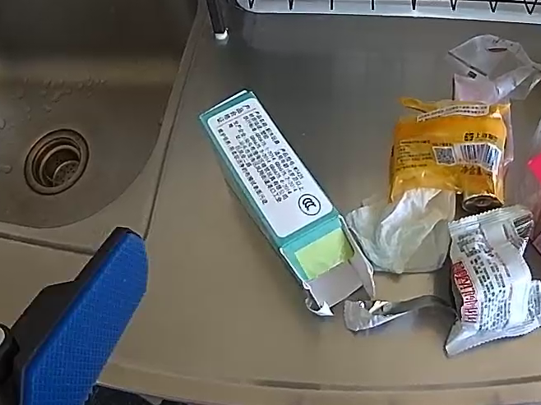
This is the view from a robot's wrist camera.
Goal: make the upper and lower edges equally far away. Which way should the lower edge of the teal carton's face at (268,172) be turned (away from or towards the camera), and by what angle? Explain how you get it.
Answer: Normal (right, down, forward): x=-0.11, y=-0.46, z=-0.88
Result: turn it away from the camera by 31 deg
